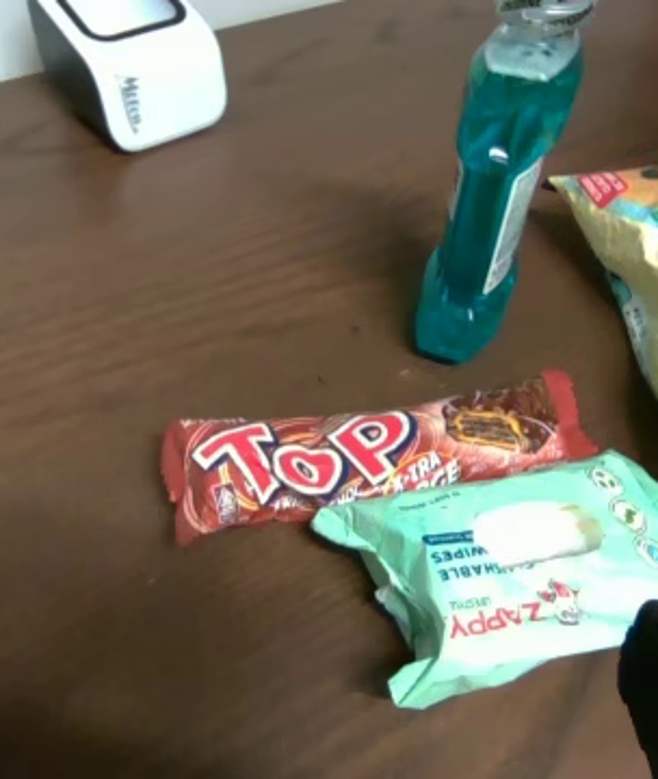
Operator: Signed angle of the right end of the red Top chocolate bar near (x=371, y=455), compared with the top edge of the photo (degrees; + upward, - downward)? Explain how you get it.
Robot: Ends: right (x=589, y=415); left (x=165, y=492)
Result: 10
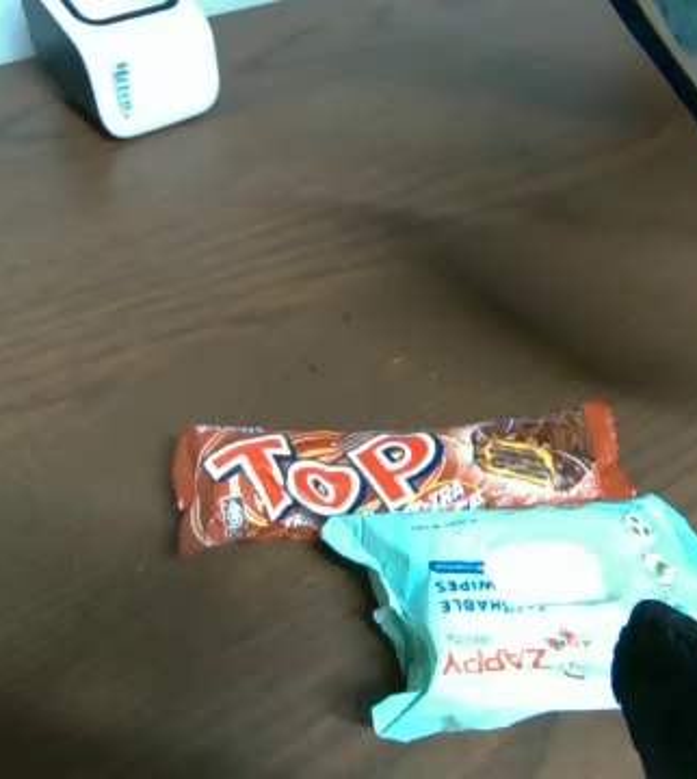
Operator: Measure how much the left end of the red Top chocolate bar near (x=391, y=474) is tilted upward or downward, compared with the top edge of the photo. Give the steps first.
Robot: Ends: left (x=174, y=493); right (x=627, y=451)
Result: down by 5 degrees
